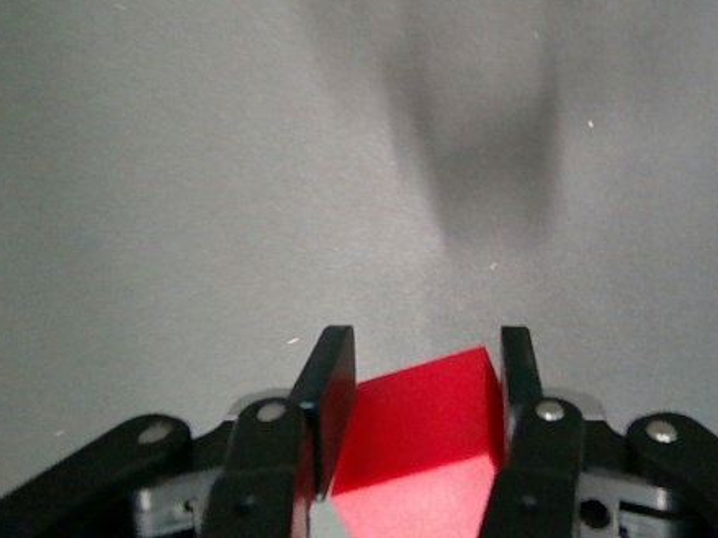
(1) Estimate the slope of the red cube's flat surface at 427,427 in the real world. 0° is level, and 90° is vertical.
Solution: 81 degrees.
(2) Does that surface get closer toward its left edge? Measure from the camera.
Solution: No.
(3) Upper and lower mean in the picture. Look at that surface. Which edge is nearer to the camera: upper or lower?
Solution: Lower.
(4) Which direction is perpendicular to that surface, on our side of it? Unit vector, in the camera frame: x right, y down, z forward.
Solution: [-0.30, -0.78, -0.55]
